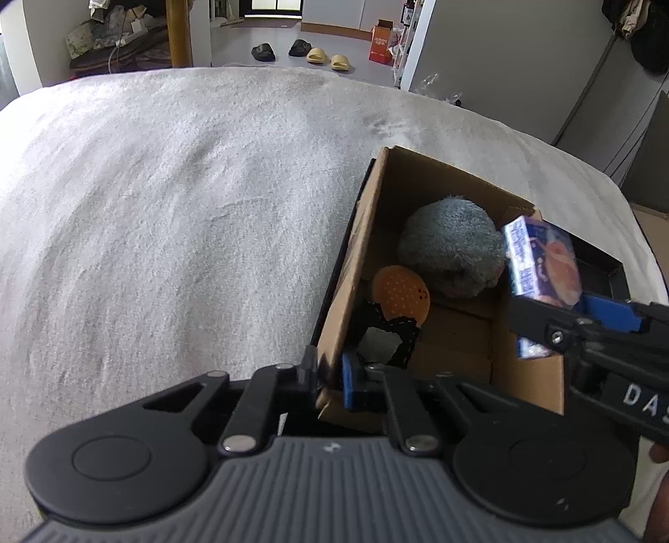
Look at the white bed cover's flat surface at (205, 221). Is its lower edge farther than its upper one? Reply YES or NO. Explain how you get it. Normal (right, down, forward): (0.13, -0.54, -0.83)
Result: NO
